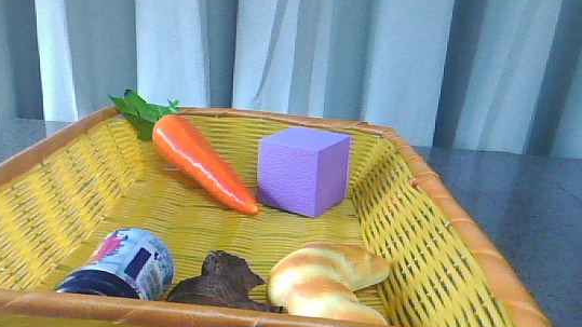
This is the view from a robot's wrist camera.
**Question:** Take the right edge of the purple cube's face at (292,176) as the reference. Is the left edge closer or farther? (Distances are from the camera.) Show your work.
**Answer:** Normal (right, down, forward): [-0.46, 0.27, -0.85]
Result: farther

